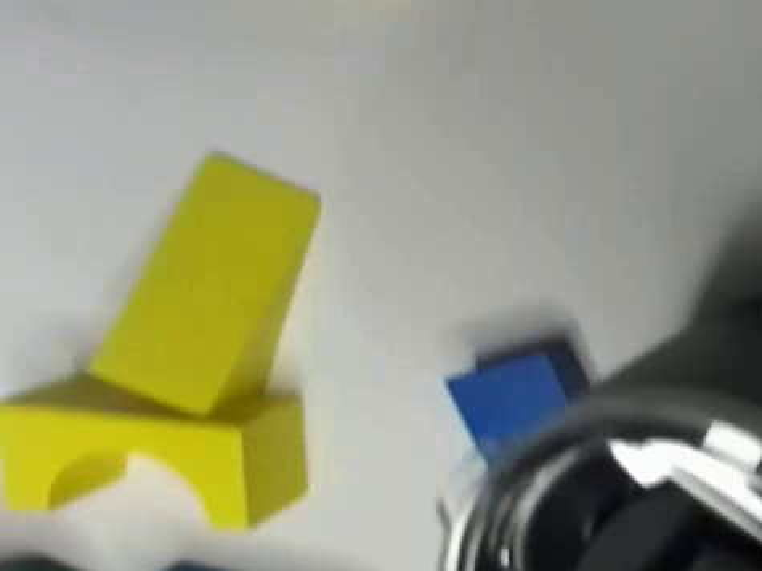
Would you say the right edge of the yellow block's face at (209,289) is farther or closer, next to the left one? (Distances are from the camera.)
closer

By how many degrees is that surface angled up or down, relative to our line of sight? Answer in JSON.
{"direction": "up", "degrees": 8}

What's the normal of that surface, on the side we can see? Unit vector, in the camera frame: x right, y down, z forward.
[-0.29, -0.13, -0.95]

